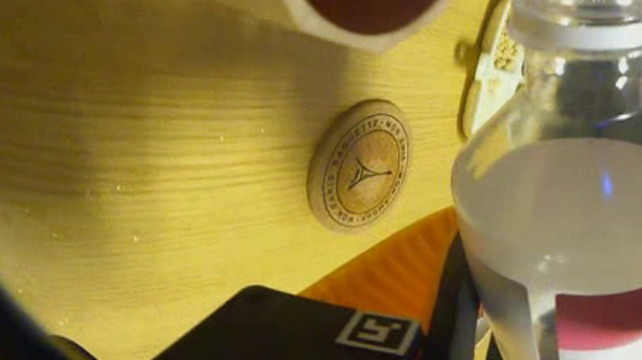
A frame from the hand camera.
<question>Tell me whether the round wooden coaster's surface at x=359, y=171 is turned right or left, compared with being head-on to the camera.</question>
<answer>right</answer>
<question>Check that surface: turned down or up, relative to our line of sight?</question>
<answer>down</answer>
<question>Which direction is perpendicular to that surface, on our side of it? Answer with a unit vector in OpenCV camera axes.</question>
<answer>x=0.67, y=0.28, z=-0.68</answer>
